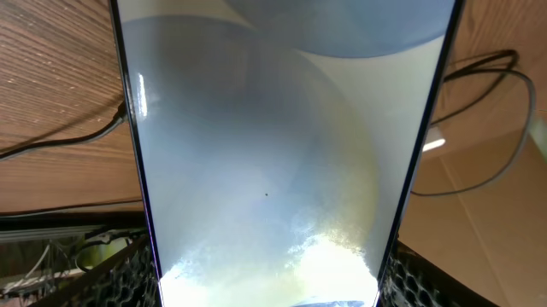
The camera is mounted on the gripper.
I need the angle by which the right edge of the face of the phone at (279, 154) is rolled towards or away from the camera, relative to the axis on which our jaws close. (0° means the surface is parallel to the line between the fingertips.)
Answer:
1 degree towards.
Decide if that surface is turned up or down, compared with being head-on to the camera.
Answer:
Down.
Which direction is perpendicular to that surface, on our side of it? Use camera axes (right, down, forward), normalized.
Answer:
x=-0.02, y=0.36, z=-0.93
